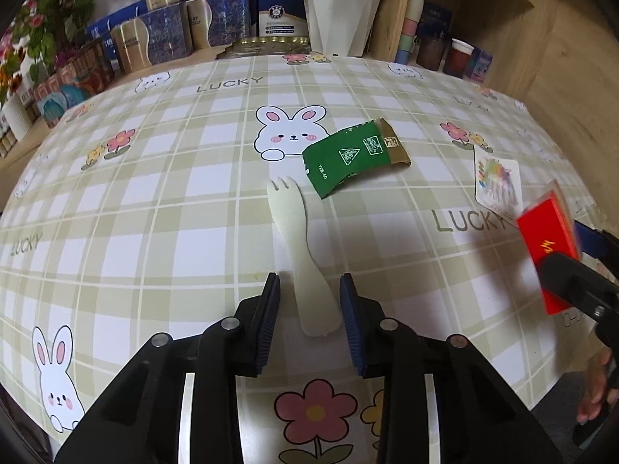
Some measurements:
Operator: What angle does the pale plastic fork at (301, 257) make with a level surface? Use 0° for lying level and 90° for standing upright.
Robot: 0 degrees
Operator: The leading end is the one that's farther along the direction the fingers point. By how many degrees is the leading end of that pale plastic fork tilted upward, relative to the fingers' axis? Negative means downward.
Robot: 41
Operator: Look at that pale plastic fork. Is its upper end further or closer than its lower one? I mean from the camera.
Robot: further
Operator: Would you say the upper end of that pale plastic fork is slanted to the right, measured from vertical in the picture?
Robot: no
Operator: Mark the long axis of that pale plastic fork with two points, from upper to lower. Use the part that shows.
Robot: (278, 178) and (325, 335)
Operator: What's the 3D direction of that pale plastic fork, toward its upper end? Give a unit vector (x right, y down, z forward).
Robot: [-0.27, -0.83, 0.48]
